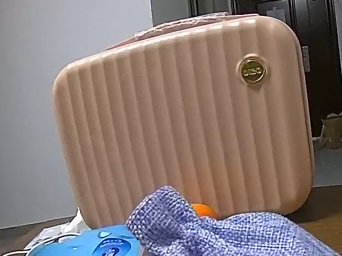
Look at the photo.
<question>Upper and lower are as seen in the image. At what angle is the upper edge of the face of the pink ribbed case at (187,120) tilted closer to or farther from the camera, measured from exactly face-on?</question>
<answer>Closer by 9 degrees</answer>
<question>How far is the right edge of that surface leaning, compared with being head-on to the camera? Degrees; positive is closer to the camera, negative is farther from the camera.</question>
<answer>17</answer>
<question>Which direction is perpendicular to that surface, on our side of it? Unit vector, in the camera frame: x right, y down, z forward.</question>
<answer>(-0.33, 0.16, -0.93)</answer>
